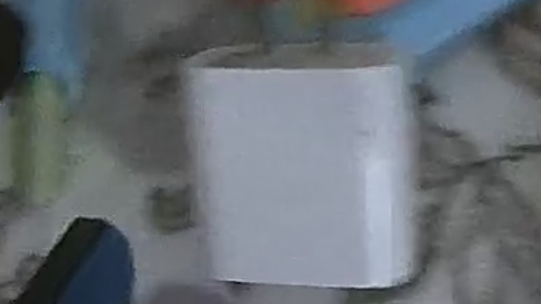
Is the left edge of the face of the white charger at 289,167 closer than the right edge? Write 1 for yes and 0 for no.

0

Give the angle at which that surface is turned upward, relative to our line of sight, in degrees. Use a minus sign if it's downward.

-19

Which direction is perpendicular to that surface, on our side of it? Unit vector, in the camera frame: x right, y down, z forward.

[-0.28, 0.29, -0.91]

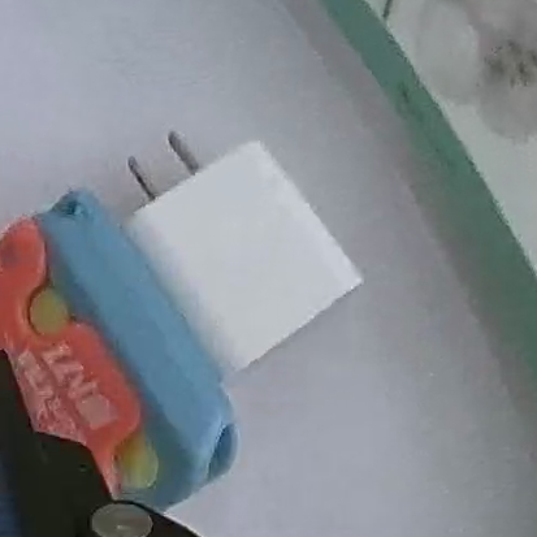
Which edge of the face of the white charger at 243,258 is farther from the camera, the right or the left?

The right edge

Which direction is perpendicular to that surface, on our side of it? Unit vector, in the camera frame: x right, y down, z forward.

[0.18, -0.30, -0.94]

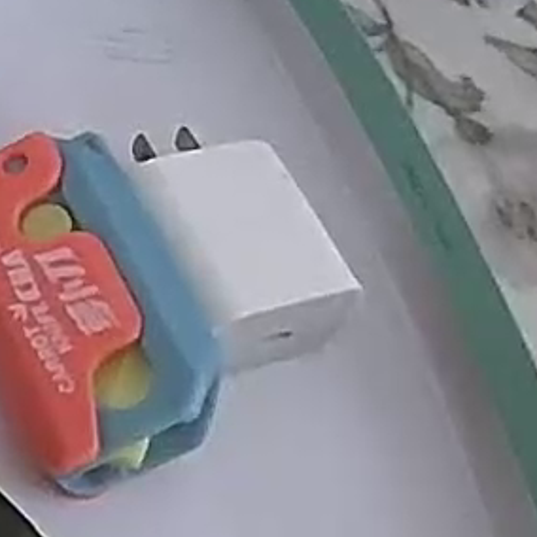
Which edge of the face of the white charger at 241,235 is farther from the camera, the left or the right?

The right edge

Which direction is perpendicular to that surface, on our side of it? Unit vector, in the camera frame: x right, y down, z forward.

[0.37, -0.60, -0.71]

